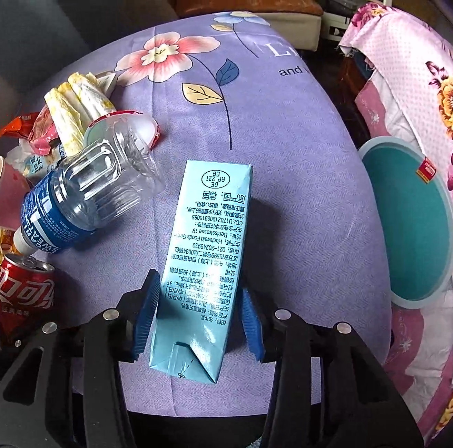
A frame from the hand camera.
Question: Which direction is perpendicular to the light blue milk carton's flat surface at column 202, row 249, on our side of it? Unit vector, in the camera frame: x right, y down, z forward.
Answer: (-0.07, -0.21, -0.97)

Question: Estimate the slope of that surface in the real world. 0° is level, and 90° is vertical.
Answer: 3 deg

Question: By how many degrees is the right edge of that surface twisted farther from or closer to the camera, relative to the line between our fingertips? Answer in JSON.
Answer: {"direction": "closer", "degrees": 12}

